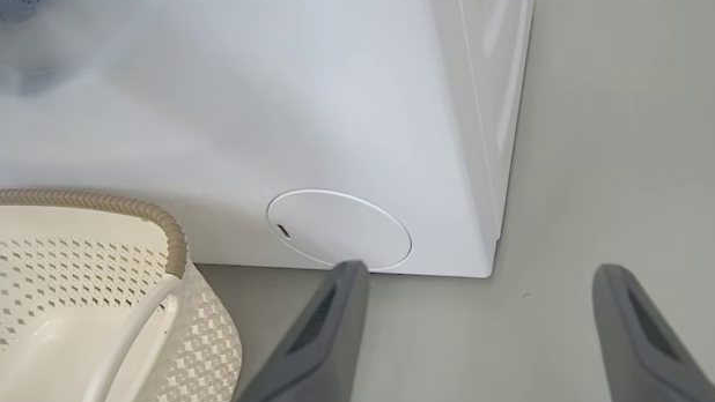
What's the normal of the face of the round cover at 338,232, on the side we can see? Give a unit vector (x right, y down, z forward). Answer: x=-0.26, y=0.79, z=-0.56
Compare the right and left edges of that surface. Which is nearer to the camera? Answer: Right.
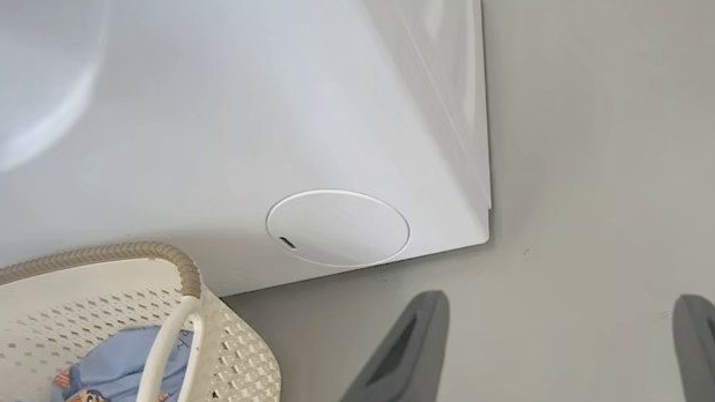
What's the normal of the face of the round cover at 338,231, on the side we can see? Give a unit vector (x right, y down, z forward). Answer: x=-0.09, y=0.81, z=-0.57
